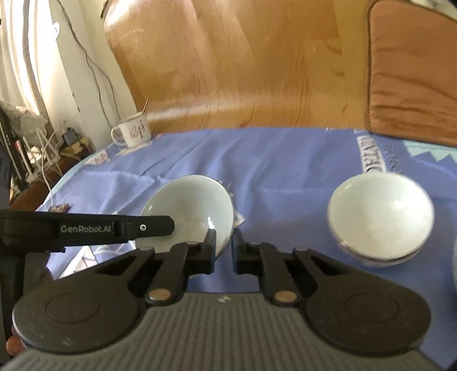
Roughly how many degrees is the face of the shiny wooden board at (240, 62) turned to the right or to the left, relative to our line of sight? 22° left.
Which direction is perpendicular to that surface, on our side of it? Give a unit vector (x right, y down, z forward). [-0.42, 0.59, -0.69]
